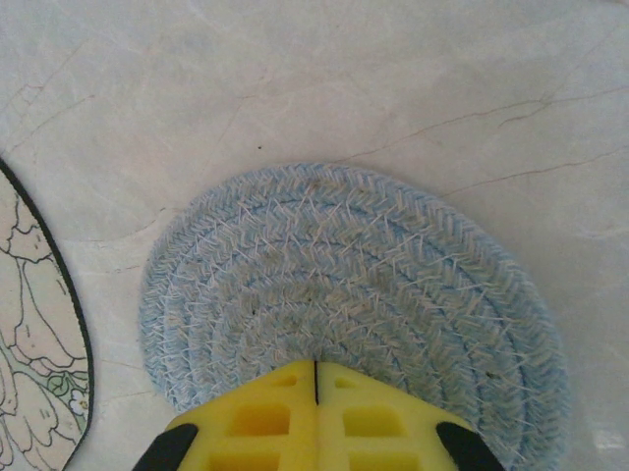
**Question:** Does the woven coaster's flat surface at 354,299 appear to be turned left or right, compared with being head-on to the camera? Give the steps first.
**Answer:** Normal (right, down, forward): x=-0.37, y=0.24, z=-0.90
Result: Left

